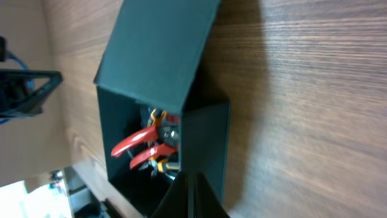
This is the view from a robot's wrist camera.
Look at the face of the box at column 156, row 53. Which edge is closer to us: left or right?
The right edge.
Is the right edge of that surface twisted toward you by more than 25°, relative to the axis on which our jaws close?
Yes.
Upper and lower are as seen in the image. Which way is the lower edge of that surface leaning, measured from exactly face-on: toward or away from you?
Toward me.
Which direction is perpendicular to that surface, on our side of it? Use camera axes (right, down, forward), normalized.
[-0.60, -0.26, -0.76]
